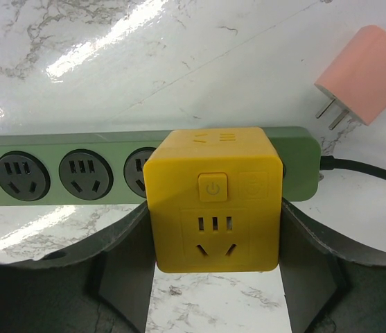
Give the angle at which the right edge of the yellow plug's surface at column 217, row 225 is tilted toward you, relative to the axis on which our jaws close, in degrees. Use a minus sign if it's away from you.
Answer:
1
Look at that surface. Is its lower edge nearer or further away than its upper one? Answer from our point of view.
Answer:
further away
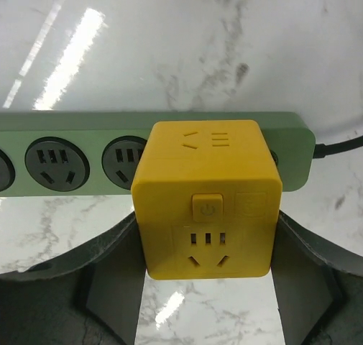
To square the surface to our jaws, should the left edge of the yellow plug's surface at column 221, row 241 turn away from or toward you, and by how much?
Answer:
turn it away from me by 2°
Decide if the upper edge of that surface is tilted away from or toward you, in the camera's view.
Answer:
toward
